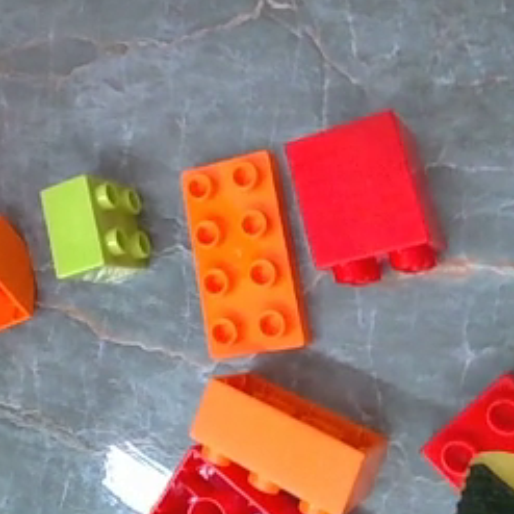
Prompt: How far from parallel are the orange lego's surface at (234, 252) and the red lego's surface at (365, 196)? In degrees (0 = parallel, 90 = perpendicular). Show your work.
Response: Normal (right, down, forward): x=-0.32, y=-0.07, z=-0.95
Other normal: x=-0.35, y=-0.07, z=-0.93
Result: 2 deg

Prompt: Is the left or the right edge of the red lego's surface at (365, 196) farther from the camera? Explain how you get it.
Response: Normal (right, down, forward): x=-0.35, y=-0.07, z=-0.93
Result: the left edge

